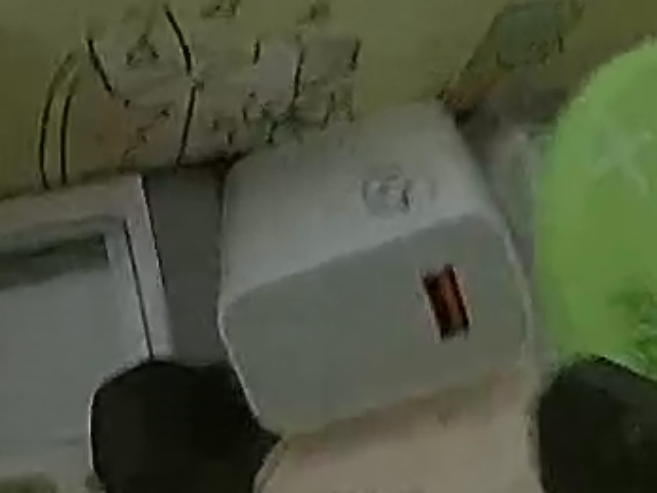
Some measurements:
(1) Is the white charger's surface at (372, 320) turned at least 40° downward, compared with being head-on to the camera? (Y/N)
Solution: N
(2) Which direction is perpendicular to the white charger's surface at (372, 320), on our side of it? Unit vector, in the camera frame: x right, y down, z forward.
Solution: [0.09, 0.32, -0.94]
